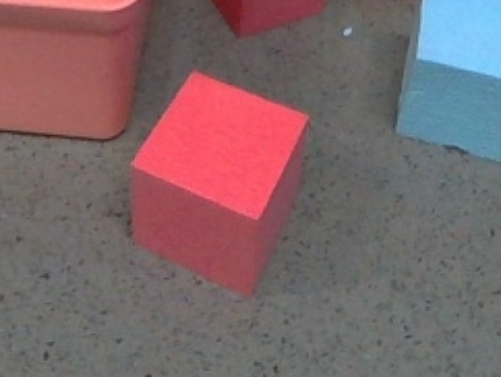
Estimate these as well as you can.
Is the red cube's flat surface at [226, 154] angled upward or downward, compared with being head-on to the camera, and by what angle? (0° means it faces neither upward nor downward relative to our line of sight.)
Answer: 37 degrees up
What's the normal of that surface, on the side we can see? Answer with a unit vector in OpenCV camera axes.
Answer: (0.08, -0.58, -0.81)
